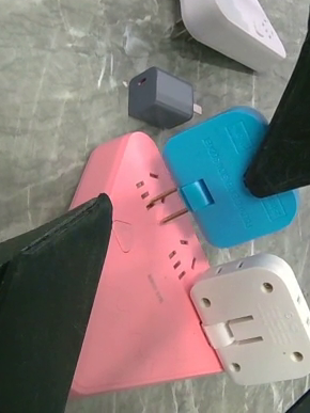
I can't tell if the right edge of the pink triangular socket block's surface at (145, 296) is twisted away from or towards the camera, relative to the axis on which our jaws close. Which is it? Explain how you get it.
Normal (right, down, forward): x=0.75, y=-0.26, z=-0.61
Line between the fingertips: x=0.98, y=0.02, z=-0.19
Result: away from the camera
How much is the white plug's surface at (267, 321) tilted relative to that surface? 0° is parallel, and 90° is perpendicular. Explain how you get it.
Normal (right, down, forward): x=-0.49, y=0.31, z=-0.82
Other normal: x=0.75, y=-0.26, z=-0.61
Result: 87°
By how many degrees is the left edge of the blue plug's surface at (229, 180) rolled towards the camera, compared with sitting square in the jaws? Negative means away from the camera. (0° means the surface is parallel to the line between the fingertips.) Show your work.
Normal (right, down, forward): x=-0.36, y=0.34, z=-0.87
Line between the fingertips: x=0.98, y=0.02, z=-0.19
Result: -10
